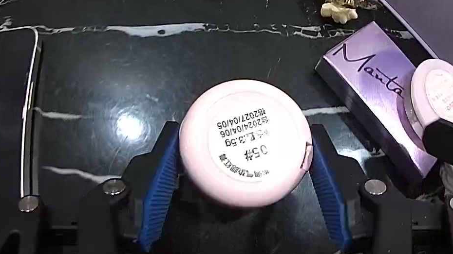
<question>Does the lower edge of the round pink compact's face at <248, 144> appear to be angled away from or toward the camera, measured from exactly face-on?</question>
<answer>Toward the camera.</answer>
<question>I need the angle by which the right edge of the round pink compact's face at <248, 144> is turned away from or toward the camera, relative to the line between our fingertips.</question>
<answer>Away from the camera by 8 degrees.</answer>
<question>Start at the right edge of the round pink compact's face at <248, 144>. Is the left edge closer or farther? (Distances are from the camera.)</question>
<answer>Closer.</answer>
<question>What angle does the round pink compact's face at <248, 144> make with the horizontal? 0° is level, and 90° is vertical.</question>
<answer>3 degrees.</answer>
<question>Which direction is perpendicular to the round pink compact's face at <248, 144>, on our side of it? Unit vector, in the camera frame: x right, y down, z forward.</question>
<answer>[0.11, -0.27, -0.96]</answer>
